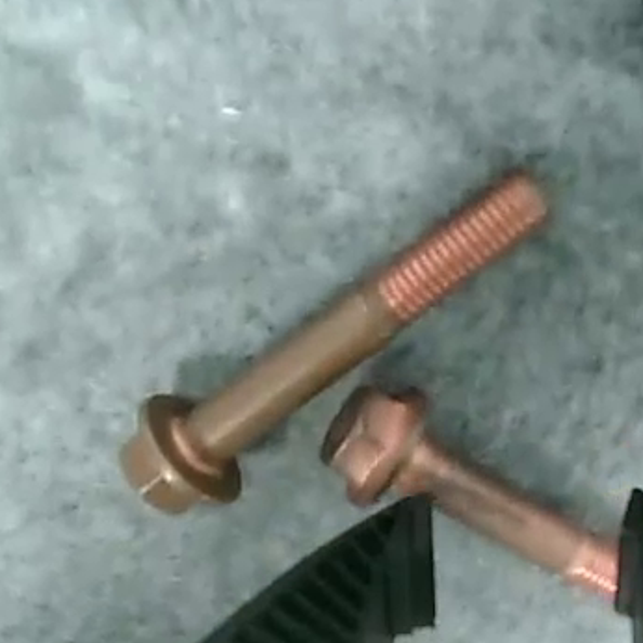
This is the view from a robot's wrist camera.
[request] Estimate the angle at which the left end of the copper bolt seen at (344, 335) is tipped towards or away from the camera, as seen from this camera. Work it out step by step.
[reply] Ends: left (137, 491); right (538, 187)
Axis, right to left (right, down, forward): (-0.76, 0.59, 0.28)
Result: 17° away
